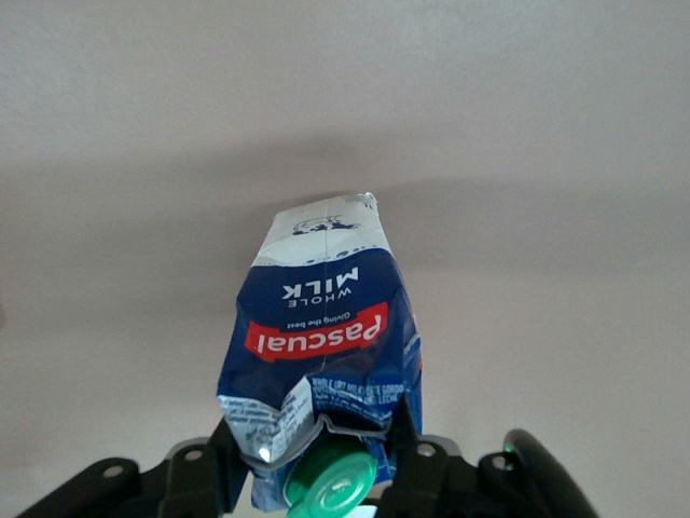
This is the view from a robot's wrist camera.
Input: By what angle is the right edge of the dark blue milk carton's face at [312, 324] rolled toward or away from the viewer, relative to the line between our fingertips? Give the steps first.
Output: Normal (right, down, forward): [-0.10, -0.80, -0.60]
Line between the fingertips: [1.00, -0.01, 0.00]
Result: toward the viewer by 5 degrees
